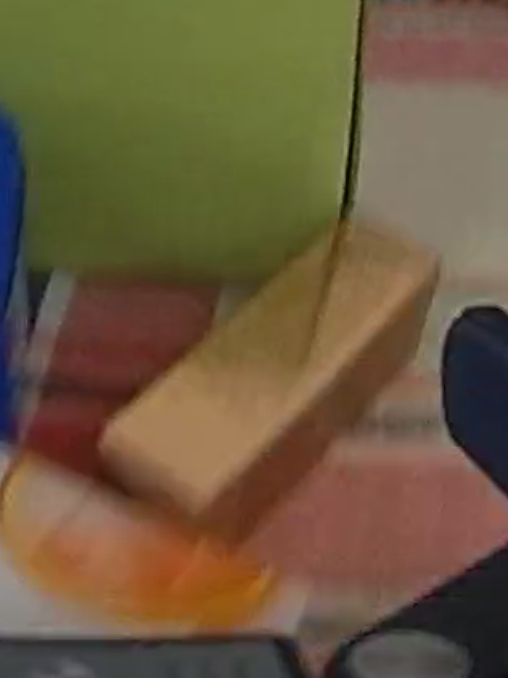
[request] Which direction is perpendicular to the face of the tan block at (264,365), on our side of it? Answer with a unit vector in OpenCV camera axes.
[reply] [0.09, -0.65, -0.75]
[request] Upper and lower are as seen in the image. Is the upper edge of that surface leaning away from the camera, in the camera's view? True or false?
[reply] true
